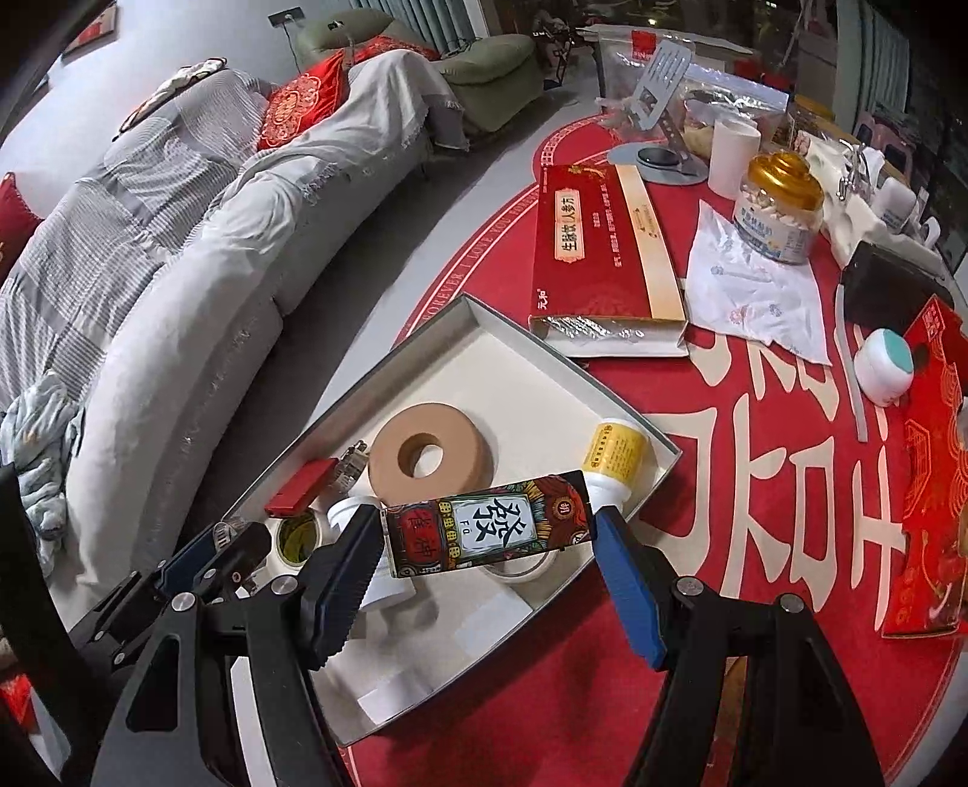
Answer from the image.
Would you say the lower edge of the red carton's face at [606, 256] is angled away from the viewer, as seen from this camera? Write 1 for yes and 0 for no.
0
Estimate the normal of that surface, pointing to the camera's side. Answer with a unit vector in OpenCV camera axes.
x=-0.23, y=-0.50, z=-0.84
